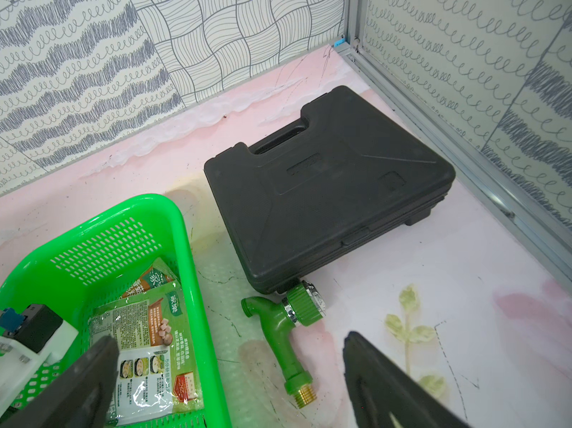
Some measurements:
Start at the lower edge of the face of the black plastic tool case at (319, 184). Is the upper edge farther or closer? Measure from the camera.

Farther.

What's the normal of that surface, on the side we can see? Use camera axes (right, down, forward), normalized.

(-0.10, -0.50, -0.86)

